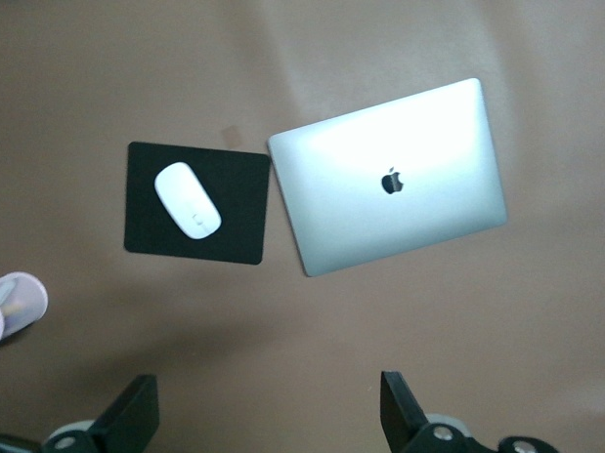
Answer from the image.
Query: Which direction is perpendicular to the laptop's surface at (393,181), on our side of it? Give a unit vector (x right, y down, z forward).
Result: (0.02, 0.11, -0.99)
